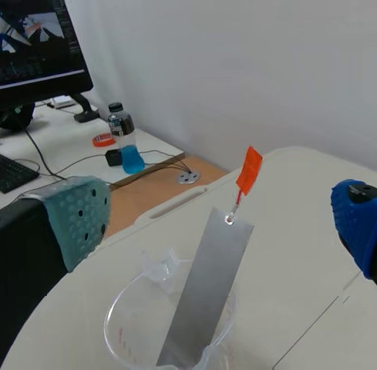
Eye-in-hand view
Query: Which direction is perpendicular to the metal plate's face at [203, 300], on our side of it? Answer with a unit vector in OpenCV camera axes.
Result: x=-0.67, y=-0.24, z=-0.70
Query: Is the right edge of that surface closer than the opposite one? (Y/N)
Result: Y
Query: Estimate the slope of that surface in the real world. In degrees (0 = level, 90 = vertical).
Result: 46 degrees
